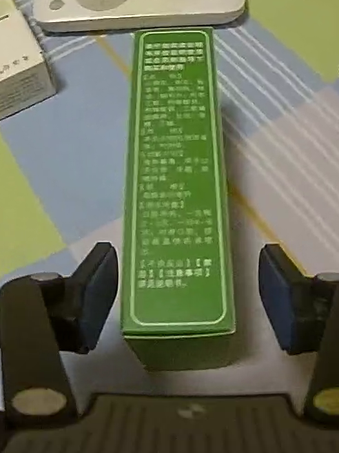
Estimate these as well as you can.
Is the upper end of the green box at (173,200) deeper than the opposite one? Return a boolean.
True
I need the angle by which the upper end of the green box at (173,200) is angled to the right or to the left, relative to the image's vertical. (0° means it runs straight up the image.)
To the left by 1 degree.
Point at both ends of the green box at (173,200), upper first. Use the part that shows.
(172,29) and (177,369)
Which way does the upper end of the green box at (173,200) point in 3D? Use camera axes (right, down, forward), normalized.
(-0.01, -0.89, 0.46)
